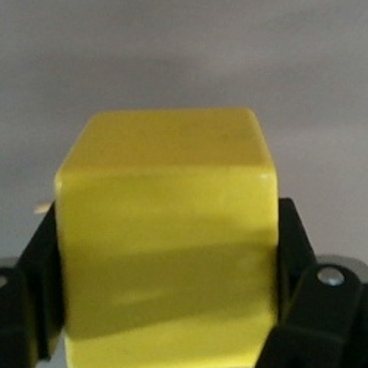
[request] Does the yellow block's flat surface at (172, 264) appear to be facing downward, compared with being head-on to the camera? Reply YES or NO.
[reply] YES
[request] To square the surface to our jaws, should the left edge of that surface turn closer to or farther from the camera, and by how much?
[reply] 0°
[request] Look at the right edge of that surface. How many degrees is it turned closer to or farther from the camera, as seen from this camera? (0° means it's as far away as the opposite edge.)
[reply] 3° closer
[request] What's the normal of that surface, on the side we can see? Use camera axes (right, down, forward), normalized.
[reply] (-0.03, 0.34, -0.94)
